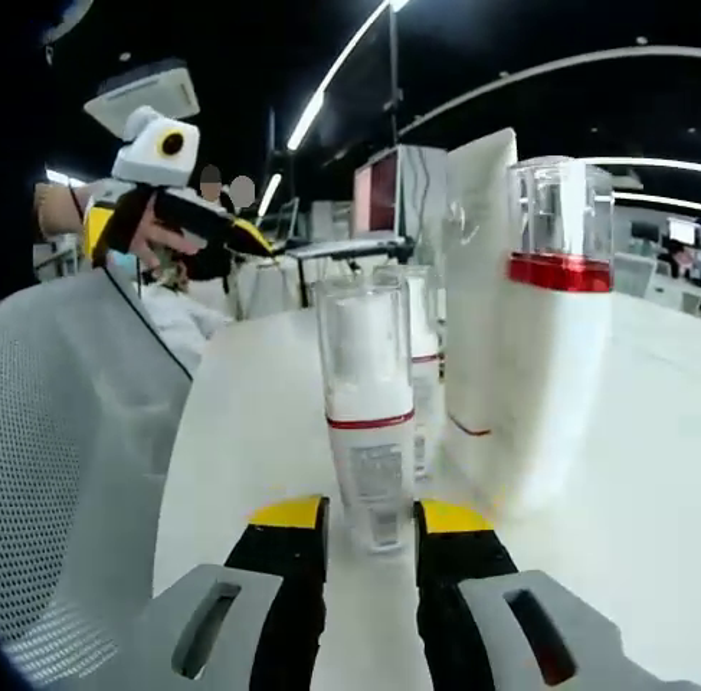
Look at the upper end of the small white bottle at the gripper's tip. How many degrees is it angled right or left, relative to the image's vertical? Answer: 6 degrees left
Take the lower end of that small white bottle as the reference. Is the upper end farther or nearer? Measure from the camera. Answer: nearer
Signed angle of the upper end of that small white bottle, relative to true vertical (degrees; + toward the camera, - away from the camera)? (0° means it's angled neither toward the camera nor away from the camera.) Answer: -5
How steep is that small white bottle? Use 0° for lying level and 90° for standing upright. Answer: 85 degrees
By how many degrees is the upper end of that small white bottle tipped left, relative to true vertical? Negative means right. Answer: 1
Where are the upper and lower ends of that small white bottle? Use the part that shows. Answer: (358, 276) and (384, 551)
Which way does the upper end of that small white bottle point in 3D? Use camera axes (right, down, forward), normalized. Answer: x=-0.10, y=-0.96, z=-0.26
